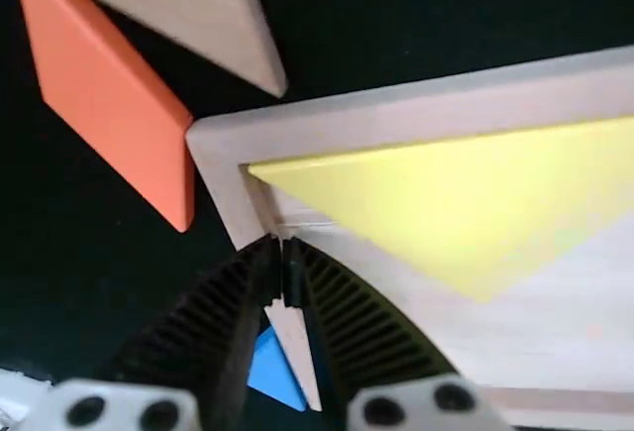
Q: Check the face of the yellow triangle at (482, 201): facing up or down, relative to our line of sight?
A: down
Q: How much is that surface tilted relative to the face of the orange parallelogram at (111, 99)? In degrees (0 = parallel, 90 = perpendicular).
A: 5 degrees
